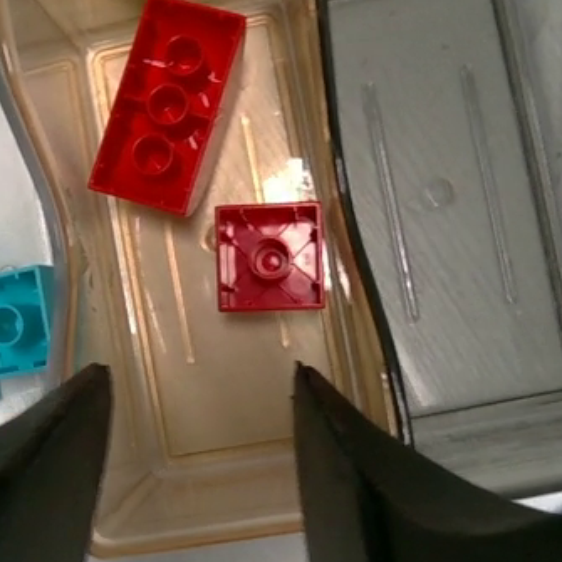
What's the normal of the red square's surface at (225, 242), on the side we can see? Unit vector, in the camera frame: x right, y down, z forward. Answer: x=0.04, y=0.00, z=-1.00
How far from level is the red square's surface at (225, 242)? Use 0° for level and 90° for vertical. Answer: 5 deg.
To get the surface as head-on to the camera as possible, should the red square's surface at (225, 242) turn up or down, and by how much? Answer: Turn it down by 3 deg.
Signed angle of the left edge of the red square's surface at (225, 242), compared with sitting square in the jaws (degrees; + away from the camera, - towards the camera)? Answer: 2
